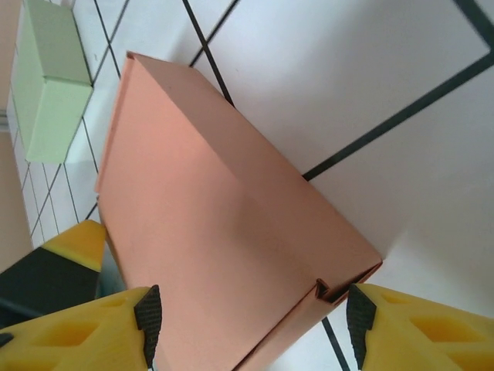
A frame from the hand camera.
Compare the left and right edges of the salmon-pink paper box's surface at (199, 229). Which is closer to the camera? Right
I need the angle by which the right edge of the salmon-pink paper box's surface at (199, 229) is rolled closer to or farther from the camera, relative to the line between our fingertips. Closer by 43 degrees
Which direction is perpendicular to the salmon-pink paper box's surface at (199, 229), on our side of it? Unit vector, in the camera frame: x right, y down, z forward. (-0.69, 0.06, -0.72)
